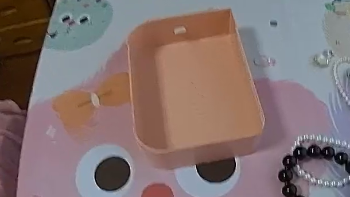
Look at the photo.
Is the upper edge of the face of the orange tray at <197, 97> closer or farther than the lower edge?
Farther.

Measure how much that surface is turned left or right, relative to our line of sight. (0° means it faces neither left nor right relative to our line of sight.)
4 deg left.

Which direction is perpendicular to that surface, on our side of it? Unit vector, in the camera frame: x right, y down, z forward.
(-0.12, -0.56, -0.82)

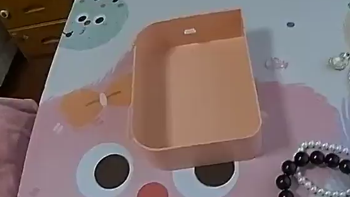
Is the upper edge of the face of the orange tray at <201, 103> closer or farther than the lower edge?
Farther.

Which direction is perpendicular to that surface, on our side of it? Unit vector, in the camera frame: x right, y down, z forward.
(-0.21, -0.58, -0.79)

